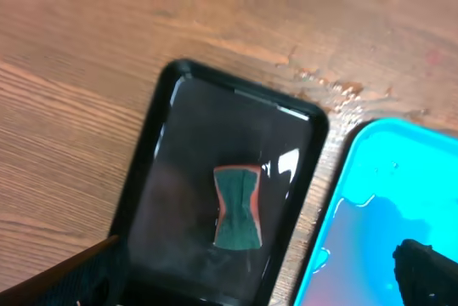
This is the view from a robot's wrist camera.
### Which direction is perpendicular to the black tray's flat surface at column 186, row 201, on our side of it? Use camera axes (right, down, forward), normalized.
x=-0.07, y=0.04, z=-1.00

